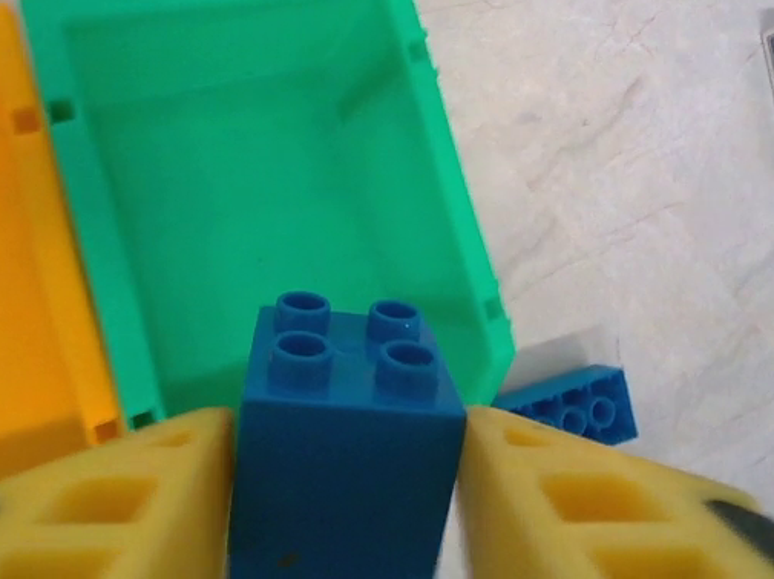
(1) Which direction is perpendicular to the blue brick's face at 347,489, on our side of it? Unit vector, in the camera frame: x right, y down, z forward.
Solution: (0.14, 0.38, -0.91)
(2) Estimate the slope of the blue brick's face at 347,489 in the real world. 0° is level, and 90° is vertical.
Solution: 25 degrees.
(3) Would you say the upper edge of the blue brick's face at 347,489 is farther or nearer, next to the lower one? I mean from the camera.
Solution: Nearer.
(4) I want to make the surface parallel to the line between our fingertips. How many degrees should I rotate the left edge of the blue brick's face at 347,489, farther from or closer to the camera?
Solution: Turn it farther from the camera by 4 degrees.
